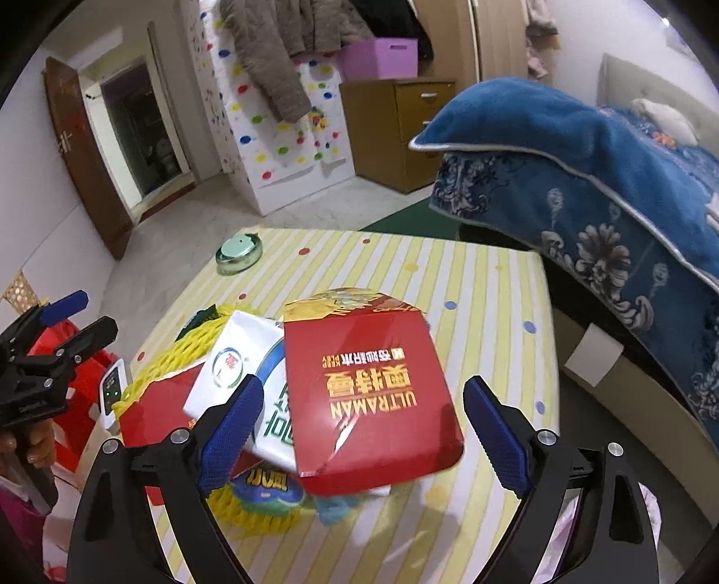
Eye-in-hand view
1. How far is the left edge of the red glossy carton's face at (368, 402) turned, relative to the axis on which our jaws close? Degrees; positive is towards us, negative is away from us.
8
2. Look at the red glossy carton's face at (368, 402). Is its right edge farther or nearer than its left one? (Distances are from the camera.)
farther
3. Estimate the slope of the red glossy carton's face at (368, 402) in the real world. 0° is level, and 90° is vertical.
17 deg
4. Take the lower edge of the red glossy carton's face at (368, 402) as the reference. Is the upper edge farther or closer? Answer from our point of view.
farther
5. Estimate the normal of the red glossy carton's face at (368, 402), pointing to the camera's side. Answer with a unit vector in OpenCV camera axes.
(0.13, -0.64, -0.76)
